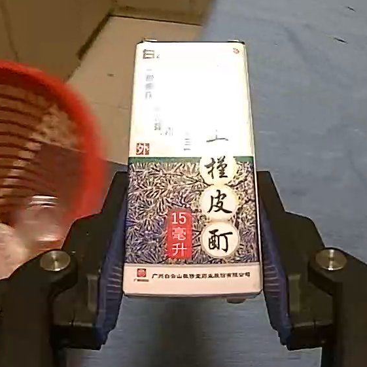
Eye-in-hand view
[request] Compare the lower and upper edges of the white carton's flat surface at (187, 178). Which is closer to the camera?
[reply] the lower edge
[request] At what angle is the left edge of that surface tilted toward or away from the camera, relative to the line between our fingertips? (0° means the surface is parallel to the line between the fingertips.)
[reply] 2 degrees away from the camera
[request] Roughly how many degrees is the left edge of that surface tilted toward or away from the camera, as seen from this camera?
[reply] 2 degrees away from the camera
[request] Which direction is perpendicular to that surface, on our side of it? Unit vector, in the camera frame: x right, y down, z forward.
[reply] [-0.04, -0.29, -0.96]
